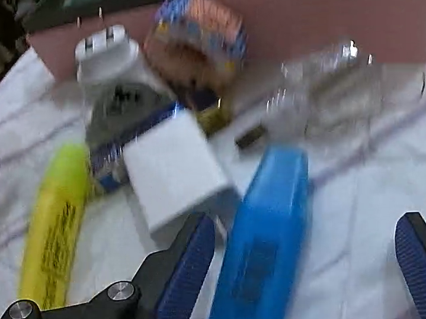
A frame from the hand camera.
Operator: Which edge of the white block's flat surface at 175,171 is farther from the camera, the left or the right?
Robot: The left edge.
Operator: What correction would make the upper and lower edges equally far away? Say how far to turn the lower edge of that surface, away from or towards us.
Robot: Turn it 35° away from us.
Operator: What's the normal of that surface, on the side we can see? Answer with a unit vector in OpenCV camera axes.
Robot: [-0.33, -0.55, -0.77]
